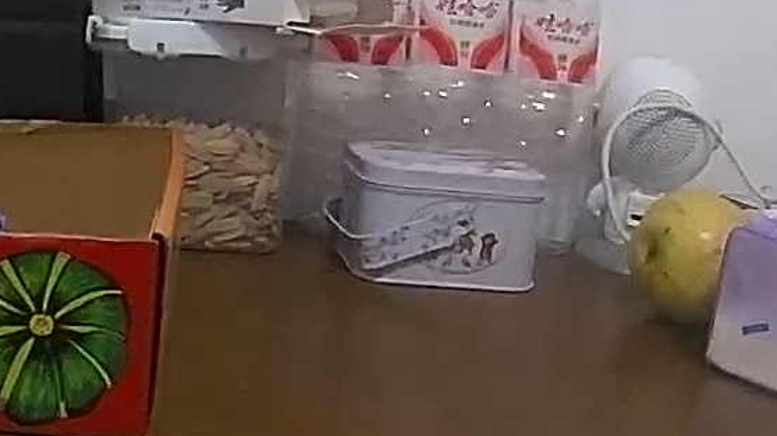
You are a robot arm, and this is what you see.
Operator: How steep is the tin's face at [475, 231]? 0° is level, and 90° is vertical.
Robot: 87 deg
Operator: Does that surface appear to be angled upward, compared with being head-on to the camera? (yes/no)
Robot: No
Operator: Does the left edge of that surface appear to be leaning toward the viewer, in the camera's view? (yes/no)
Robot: Yes
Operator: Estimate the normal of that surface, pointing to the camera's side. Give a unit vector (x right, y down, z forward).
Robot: x=0.26, y=0.19, z=-0.95
